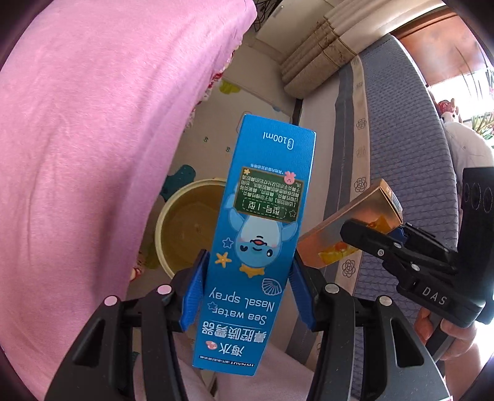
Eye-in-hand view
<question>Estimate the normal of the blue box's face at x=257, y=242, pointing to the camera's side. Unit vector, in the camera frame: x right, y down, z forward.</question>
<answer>x=0.03, y=-0.08, z=-1.00</answer>
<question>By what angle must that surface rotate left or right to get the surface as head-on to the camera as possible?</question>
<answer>turn it left by 5 deg</answer>
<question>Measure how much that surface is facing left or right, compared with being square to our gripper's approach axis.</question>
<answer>right by 2 deg</answer>
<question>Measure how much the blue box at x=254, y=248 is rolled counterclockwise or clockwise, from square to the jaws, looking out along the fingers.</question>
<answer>clockwise by 11 deg</answer>
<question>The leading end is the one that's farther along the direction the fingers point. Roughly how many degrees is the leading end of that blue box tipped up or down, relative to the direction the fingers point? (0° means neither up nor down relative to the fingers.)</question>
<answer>up by 72 deg</answer>
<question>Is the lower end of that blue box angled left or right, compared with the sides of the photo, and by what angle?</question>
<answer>left by 11 deg</answer>
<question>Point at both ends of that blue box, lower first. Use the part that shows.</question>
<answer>x=226, y=374 and x=278, y=119</answer>
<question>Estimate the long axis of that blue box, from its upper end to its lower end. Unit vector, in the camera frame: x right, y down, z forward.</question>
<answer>x=-0.19, y=0.98, z=-0.08</answer>
